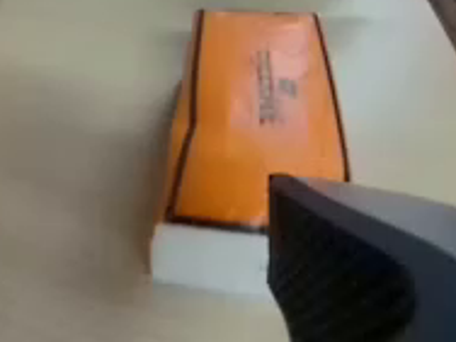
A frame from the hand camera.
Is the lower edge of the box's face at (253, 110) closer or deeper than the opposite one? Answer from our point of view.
closer
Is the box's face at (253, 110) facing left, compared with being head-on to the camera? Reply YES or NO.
NO
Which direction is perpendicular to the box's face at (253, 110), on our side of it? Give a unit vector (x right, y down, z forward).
x=0.11, y=-0.46, z=-0.88
